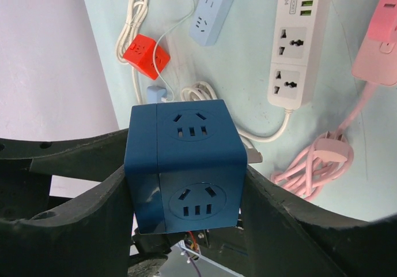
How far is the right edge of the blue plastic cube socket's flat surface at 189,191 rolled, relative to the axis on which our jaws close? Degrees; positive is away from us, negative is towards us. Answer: 6
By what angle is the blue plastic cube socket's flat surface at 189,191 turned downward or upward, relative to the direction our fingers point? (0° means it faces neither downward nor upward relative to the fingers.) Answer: 16 deg up.
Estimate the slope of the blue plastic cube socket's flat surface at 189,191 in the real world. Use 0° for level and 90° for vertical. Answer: 55 deg.
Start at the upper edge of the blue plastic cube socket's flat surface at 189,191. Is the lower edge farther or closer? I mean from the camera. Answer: Farther.
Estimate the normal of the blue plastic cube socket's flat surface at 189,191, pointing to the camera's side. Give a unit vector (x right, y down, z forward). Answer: [0.13, 0.56, -0.81]
